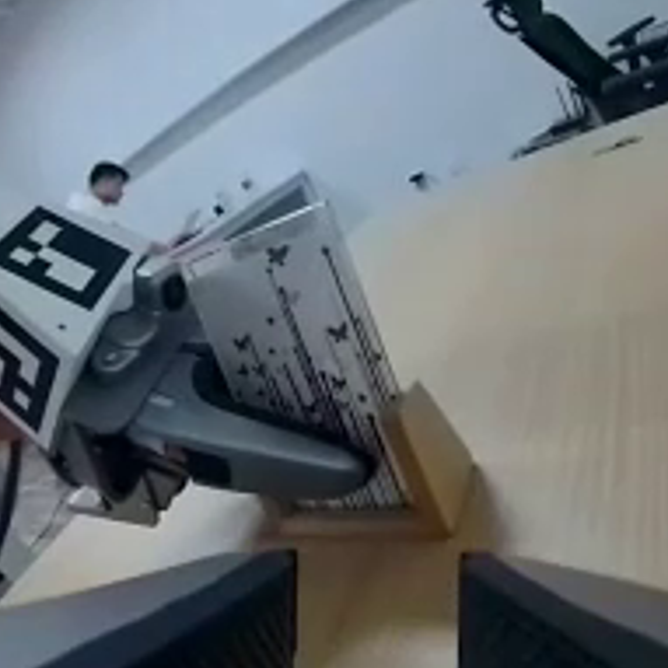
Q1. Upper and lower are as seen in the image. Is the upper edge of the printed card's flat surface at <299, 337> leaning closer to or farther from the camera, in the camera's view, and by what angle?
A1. 22 degrees closer to the camera.

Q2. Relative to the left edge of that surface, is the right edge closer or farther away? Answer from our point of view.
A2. Closer.

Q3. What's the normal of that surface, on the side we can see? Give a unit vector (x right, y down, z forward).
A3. x=-0.41, y=0.32, z=-0.85

